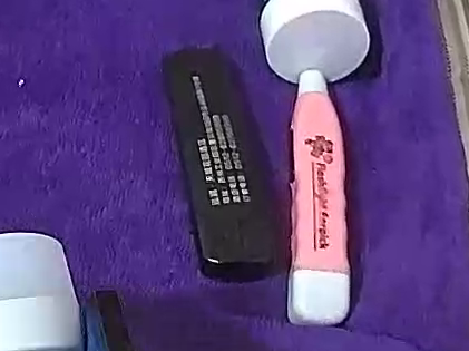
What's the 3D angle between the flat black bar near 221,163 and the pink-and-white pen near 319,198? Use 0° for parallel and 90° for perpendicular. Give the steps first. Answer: Ends: upper 192,47; lower 246,279
Axis, lower to upper (right, down, forward): (-0.20, -0.82, 0.53)
Other ends: upper 312,72; lower 318,325
Other axis, lower to upper: (0.04, -0.81, 0.58)
Result: 14 deg.
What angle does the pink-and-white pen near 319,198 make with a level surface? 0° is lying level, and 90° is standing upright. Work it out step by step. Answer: Ends: upper 312,72; lower 318,325
Axis, lower to upper (right, down, forward): (0.04, -0.81, 0.58)
Up: (0.14, -0.54, -0.83)
Result: 2 deg.
